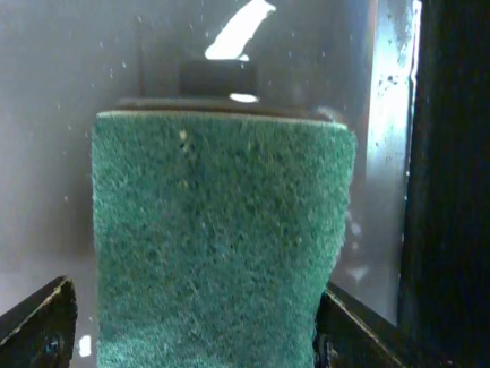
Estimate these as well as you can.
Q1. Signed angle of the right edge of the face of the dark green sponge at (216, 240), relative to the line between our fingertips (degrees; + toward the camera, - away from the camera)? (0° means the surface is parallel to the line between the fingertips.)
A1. 3

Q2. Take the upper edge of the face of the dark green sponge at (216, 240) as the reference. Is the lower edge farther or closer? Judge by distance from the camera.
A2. Farther.

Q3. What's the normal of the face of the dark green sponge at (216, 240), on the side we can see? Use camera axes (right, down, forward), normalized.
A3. x=0.08, y=0.24, z=-0.97

